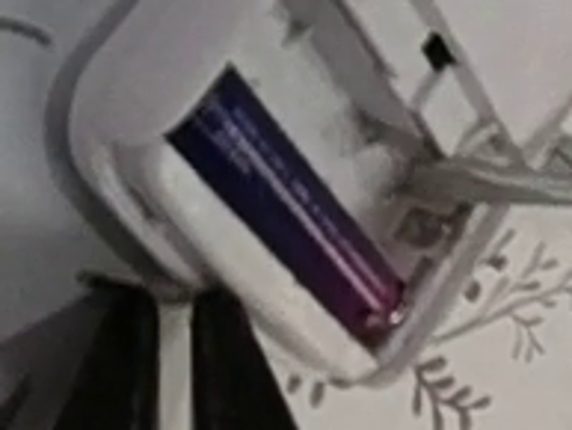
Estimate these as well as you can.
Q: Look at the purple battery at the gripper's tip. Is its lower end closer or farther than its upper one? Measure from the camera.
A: farther
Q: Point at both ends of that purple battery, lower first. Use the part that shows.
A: (x=393, y=327) and (x=192, y=96)
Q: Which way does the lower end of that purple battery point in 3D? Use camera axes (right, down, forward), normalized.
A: (0.46, 0.54, 0.71)
